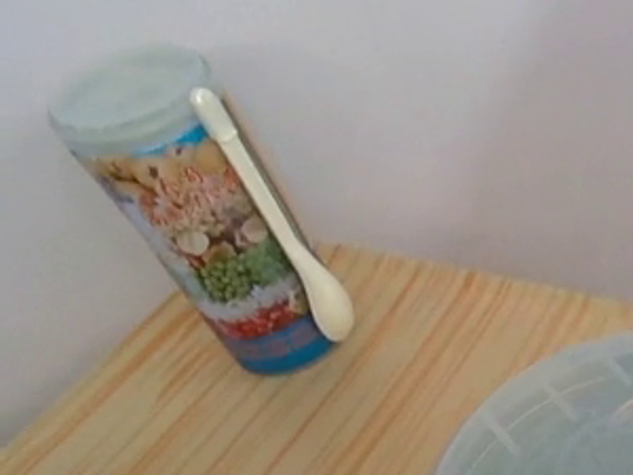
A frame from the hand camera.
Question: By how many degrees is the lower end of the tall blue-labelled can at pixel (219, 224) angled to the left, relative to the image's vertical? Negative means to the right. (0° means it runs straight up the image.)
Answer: -35

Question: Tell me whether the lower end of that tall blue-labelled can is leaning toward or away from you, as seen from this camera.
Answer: away

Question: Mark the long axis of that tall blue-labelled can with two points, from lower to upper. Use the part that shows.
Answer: (315, 360) and (103, 62)

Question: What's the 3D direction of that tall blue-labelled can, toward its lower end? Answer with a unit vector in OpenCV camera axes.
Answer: (0.41, 0.75, 0.52)

